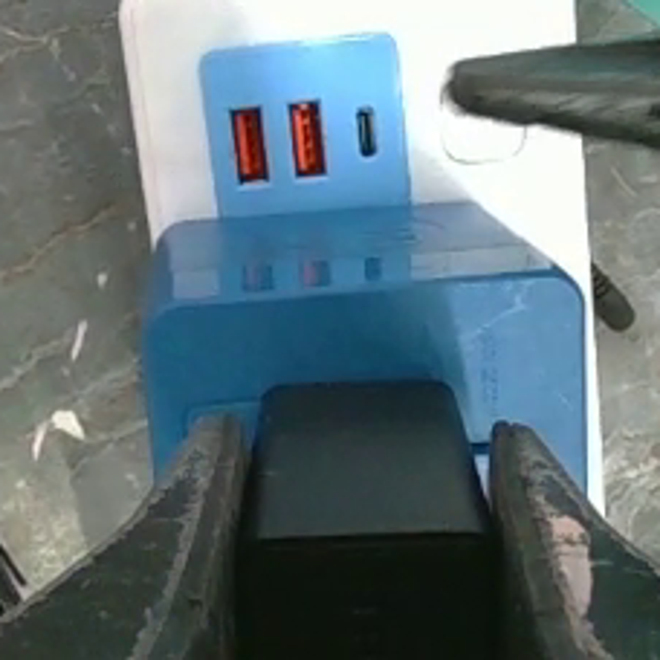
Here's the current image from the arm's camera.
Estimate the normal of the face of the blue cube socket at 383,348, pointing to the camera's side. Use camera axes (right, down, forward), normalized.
x=0.11, y=0.19, z=-0.98

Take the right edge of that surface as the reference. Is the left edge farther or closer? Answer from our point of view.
closer

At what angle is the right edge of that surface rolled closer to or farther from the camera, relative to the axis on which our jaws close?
9 deg farther

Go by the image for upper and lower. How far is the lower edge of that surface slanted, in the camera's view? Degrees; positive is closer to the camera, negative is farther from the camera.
-12

